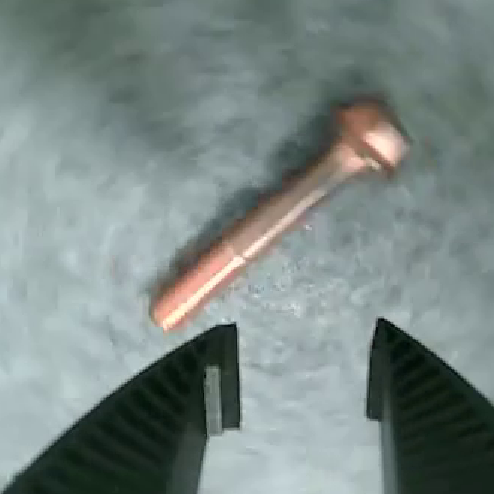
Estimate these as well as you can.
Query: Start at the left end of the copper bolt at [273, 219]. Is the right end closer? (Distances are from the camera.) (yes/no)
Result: yes
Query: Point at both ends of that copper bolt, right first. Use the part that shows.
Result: [391, 116] and [154, 322]
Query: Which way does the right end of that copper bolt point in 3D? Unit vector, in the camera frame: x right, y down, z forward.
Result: [0.73, -0.63, -0.26]
